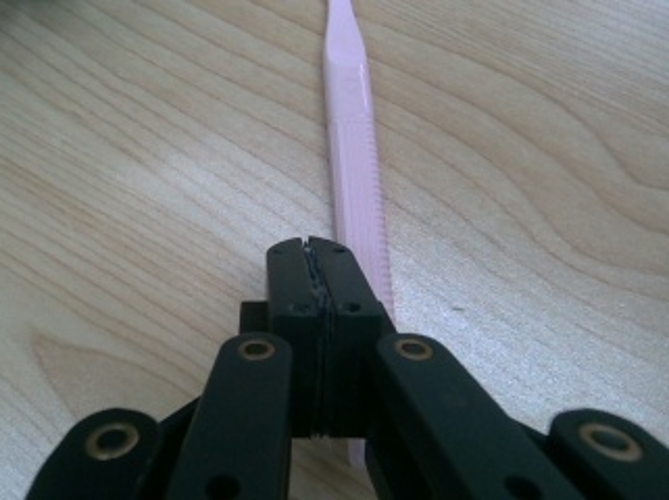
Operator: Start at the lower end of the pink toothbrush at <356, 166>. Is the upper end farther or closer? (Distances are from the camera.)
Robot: Farther.
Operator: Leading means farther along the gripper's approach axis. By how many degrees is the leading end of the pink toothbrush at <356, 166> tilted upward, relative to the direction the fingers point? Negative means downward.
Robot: 55
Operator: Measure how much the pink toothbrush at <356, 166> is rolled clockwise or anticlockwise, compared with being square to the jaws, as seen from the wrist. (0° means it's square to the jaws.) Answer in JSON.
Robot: {"direction": "anticlockwise", "degrees": 5}
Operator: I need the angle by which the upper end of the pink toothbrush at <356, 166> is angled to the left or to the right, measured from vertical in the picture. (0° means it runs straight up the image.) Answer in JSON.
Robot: {"direction": "left", "degrees": 8}
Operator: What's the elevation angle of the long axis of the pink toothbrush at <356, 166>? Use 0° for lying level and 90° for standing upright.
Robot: 2°.
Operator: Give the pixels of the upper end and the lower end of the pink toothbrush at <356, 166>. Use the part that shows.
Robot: <333, 0> and <376, 317>
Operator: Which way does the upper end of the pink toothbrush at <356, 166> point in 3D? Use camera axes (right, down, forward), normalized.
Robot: x=-0.10, y=-0.96, z=0.28
